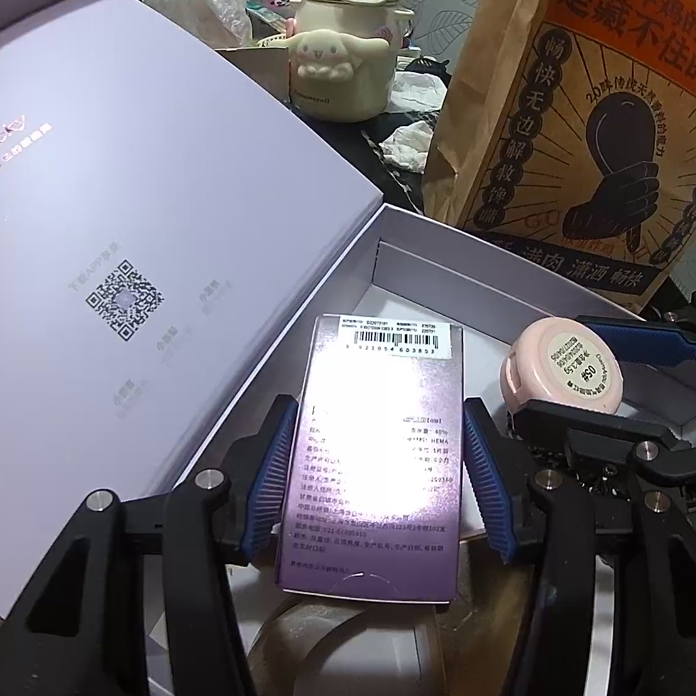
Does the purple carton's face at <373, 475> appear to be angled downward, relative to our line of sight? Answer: No
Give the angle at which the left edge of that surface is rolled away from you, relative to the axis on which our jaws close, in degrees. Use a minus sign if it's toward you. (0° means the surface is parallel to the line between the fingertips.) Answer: -1
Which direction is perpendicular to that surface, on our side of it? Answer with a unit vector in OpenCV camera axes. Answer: [-0.03, -0.46, -0.89]
